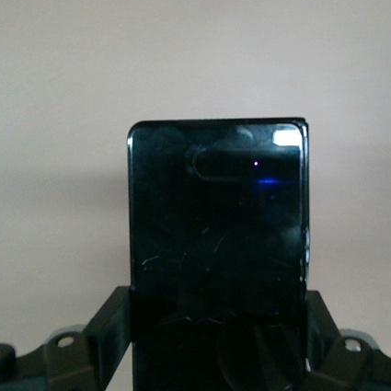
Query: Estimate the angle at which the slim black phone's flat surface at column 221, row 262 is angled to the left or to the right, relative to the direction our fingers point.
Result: 4 degrees left
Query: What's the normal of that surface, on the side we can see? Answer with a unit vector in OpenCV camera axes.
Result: x=-0.20, y=0.06, z=-0.98
